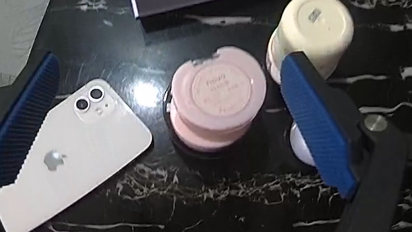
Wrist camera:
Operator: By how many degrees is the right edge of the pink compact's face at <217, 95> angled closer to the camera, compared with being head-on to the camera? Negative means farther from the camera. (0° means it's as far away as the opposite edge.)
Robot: -5
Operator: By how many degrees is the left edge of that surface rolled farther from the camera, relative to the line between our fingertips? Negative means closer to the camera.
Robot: 2
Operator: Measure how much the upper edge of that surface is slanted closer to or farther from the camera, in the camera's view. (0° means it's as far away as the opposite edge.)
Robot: farther from the camera by 21 degrees
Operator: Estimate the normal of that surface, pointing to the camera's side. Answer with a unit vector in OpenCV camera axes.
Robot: x=0.06, y=-0.30, z=-0.95
